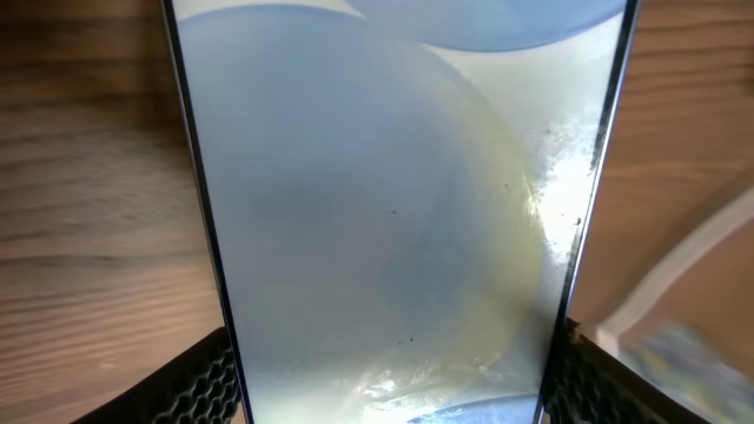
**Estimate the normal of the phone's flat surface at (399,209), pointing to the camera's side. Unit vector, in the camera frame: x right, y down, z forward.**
x=0.02, y=0.37, z=-0.93

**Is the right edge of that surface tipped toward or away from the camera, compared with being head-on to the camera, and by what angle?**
5° away.

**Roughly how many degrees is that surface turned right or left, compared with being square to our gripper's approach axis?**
2° right.

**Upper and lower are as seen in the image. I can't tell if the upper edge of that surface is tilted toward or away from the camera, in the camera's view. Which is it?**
Toward.

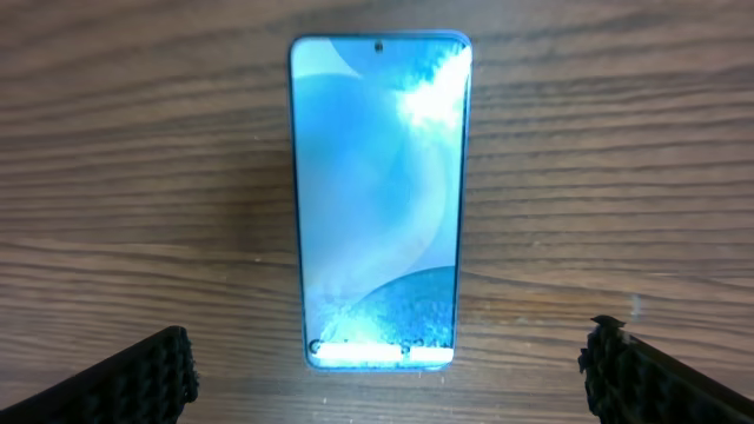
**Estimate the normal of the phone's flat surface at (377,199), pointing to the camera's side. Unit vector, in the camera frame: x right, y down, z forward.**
x=-0.01, y=0.25, z=-0.97

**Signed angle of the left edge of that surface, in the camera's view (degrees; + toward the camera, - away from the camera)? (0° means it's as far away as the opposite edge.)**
0

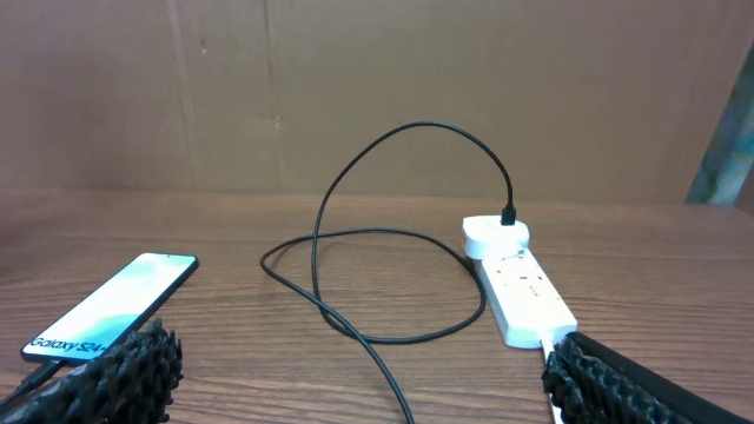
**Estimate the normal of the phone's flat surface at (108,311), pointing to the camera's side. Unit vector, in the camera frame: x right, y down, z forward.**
x=-0.01, y=-0.90, z=-0.44

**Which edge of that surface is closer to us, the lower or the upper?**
Lower.

